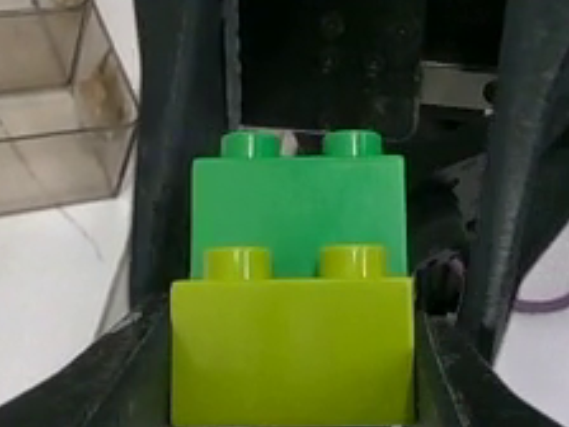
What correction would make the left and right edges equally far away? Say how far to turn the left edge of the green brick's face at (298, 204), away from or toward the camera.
Turn it 1 degree toward the camera.
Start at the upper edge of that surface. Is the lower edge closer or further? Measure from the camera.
Closer.
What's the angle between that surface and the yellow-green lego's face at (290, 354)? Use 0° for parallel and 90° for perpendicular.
11 degrees.
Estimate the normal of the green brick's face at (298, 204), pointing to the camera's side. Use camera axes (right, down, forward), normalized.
x=-0.03, y=-0.19, z=-0.98
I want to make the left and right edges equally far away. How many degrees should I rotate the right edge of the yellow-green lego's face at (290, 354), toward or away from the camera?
Turn it 4 degrees away from the camera.
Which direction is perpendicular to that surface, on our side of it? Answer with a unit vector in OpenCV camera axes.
x=-0.08, y=0.00, z=-1.00
